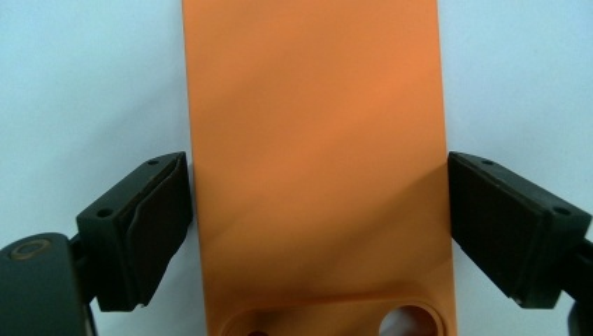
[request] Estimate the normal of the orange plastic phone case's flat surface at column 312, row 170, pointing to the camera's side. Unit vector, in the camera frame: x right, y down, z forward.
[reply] [0.03, 0.06, -1.00]
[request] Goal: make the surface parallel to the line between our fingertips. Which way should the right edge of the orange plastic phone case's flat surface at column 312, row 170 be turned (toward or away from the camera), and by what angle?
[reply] turn it 1 degree toward the camera
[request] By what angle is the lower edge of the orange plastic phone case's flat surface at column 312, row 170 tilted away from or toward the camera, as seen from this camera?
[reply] 4 degrees away from the camera
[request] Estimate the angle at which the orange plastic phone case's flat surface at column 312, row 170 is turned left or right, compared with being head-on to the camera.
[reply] 4 degrees right
